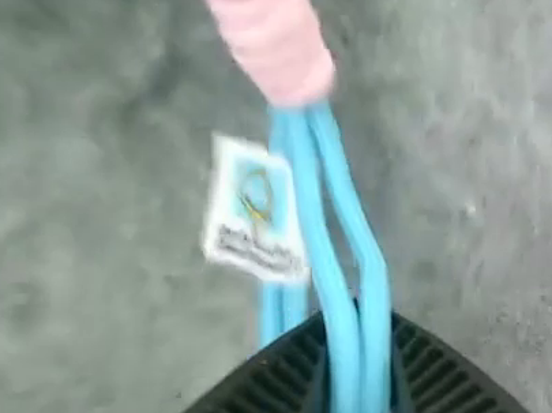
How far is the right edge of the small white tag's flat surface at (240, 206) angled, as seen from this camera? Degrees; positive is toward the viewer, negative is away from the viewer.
7
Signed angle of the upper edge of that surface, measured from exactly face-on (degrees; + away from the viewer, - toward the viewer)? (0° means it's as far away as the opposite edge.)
2
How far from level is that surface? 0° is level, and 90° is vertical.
16 degrees.
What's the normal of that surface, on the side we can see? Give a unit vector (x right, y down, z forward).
[-0.06, -0.03, -1.00]
